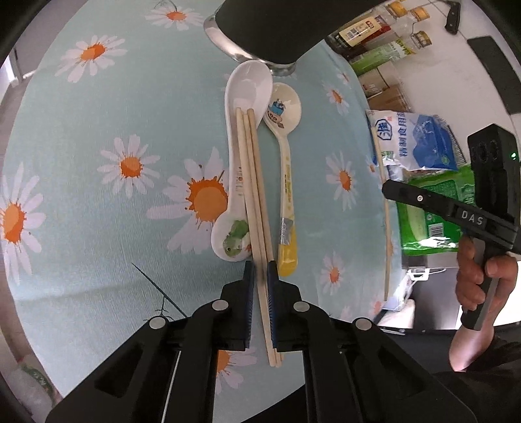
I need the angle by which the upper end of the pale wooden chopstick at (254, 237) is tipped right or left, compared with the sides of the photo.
8 degrees left
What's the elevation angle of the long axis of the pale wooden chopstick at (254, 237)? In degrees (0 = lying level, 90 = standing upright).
4 degrees
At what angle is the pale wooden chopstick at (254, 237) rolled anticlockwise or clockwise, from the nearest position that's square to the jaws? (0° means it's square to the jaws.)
8 degrees anticlockwise
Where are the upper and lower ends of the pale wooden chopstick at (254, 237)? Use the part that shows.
(238, 107) and (273, 366)
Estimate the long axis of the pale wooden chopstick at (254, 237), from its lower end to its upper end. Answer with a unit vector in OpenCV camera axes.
x=-0.13, y=-0.99, z=0.01
